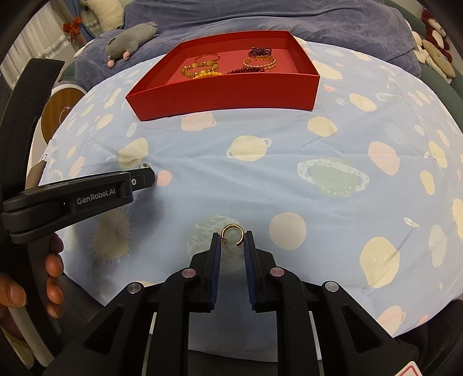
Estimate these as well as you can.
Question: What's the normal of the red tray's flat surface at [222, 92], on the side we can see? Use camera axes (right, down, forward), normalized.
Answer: (-0.11, 0.89, -0.44)

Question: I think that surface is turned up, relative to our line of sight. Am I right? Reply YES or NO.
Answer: NO

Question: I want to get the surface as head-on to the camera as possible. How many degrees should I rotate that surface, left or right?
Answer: turn it right by 10 degrees

